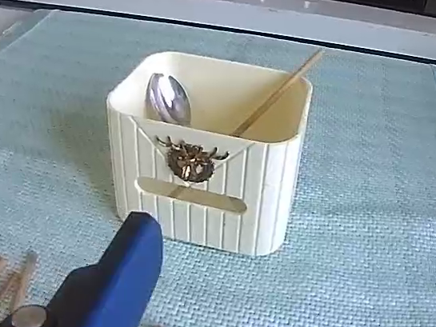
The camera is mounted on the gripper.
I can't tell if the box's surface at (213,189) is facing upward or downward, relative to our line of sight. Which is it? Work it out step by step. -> Normal (right, down, forward): [-0.27, 0.58, -0.77]
Result: Down.
